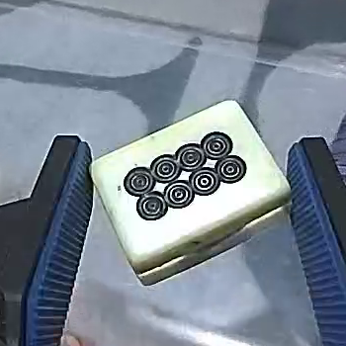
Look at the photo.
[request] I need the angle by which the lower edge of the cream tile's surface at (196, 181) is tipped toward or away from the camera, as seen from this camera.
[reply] 24° toward.
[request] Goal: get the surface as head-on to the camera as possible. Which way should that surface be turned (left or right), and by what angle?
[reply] Turn it 6° right.
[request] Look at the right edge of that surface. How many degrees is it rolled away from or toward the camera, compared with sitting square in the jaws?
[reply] 7° toward.
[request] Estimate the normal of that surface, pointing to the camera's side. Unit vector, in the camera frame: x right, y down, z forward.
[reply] [-0.13, -0.42, -0.90]
